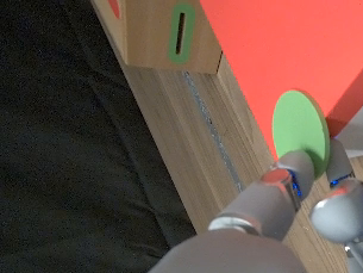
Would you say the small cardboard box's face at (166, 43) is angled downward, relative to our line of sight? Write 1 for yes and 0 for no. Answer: 1
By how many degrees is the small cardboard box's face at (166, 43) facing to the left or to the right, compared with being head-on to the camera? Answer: to the right by 12 degrees
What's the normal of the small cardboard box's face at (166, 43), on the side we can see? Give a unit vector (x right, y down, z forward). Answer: [0.22, 0.78, -0.59]
